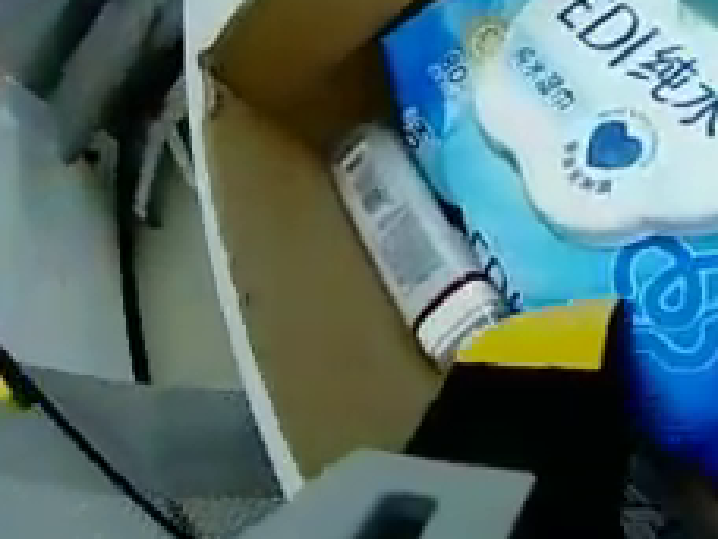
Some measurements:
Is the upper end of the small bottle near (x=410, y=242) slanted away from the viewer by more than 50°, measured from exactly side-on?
No
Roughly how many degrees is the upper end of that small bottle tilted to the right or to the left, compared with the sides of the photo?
To the left by 30°
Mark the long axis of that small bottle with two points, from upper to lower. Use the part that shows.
(x=352, y=132) and (x=476, y=348)
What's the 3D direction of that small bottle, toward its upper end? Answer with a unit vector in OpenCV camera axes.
x=-0.32, y=-0.70, z=0.64
